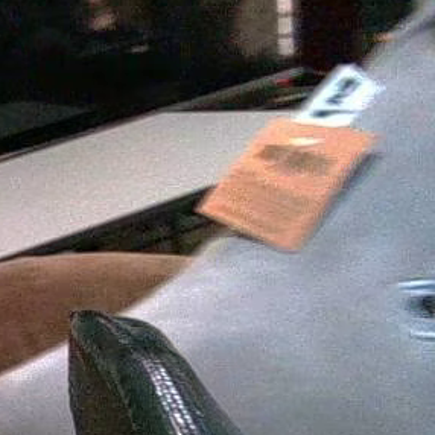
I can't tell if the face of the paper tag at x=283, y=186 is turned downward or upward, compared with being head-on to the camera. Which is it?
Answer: upward
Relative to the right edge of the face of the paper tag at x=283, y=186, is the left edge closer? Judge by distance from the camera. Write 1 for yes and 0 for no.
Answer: 0
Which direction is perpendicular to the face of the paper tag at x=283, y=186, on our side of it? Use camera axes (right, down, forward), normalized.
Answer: x=-0.36, y=-0.46, z=-0.81
